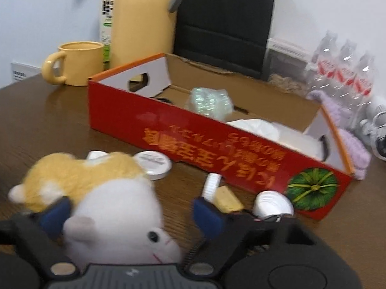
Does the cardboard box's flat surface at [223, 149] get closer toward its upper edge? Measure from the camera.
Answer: yes
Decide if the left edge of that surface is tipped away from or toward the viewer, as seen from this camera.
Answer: away
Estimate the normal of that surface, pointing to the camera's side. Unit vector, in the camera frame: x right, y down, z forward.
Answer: x=-0.33, y=0.49, z=-0.81
